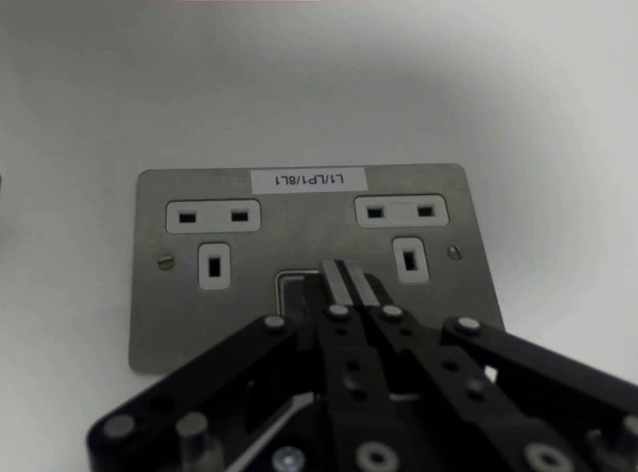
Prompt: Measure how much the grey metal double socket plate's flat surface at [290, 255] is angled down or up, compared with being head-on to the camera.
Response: 19 deg up

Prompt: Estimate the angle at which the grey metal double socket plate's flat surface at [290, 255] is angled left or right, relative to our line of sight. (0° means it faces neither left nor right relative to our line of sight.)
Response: 7 deg right

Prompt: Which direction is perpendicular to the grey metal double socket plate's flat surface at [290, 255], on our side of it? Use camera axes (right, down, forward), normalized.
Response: [0.17, -0.36, -0.92]

